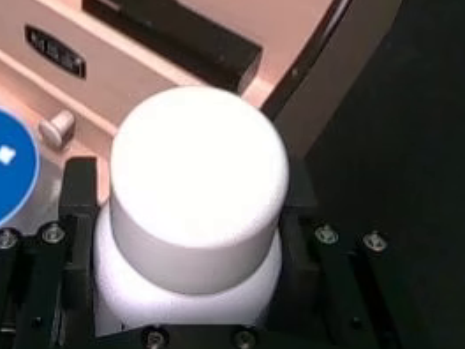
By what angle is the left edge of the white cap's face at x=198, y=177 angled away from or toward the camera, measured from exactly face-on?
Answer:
Toward by 4 deg.
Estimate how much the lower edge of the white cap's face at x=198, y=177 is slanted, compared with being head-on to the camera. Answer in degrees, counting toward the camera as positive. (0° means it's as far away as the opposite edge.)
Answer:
34
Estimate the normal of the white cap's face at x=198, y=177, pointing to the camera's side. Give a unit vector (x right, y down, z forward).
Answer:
[0.09, -0.57, -0.82]
